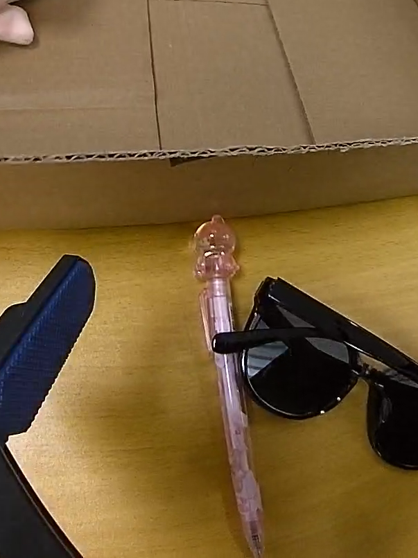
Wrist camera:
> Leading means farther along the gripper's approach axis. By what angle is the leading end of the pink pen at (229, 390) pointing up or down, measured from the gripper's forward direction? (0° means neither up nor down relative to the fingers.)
up by 42°
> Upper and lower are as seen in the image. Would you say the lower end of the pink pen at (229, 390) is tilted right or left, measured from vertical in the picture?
right
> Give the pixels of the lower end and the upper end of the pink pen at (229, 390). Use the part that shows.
(260, 557) and (208, 216)
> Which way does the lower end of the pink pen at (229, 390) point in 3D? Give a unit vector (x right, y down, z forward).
[0.10, 0.97, -0.24]
